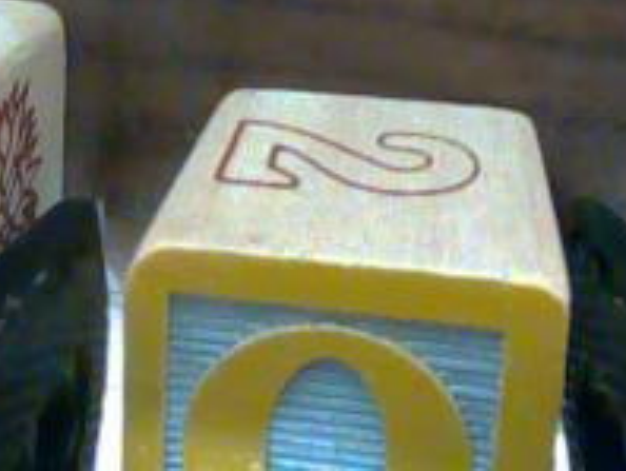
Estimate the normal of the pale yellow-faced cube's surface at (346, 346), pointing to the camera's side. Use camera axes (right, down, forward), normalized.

[-0.09, 0.45, -0.89]

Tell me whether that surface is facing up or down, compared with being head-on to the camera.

down

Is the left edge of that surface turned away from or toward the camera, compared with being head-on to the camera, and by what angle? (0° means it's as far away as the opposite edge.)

away from the camera by 4°

